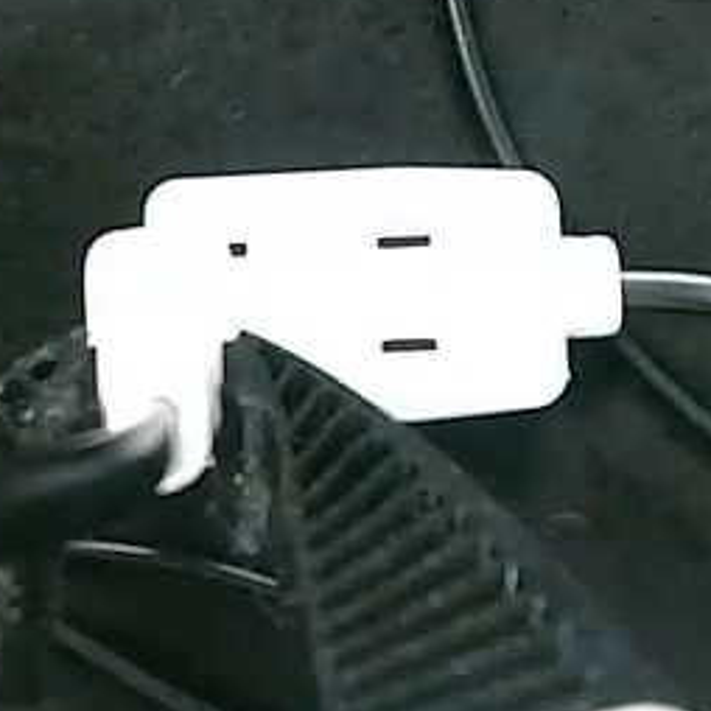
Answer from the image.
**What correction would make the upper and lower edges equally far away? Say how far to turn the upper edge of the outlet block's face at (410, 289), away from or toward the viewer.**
turn it 3° toward the viewer

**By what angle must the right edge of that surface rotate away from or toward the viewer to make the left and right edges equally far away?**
turn it 16° toward the viewer

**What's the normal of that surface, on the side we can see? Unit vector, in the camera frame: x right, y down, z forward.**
[0.23, 0.00, -0.97]

